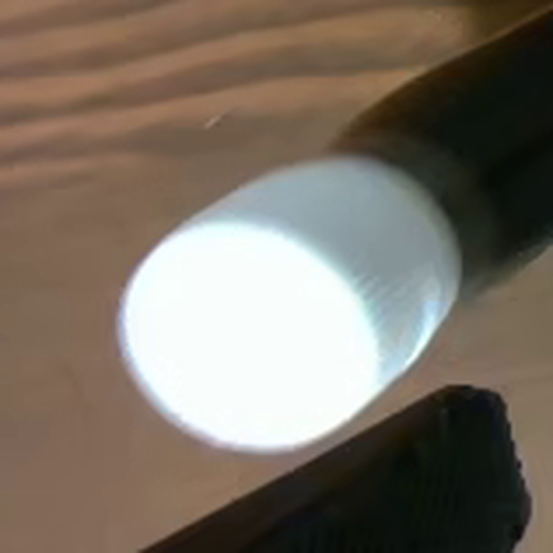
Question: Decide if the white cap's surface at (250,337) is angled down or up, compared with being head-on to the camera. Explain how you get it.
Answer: Normal (right, down, forward): x=-0.49, y=0.36, z=-0.79
Result: Down

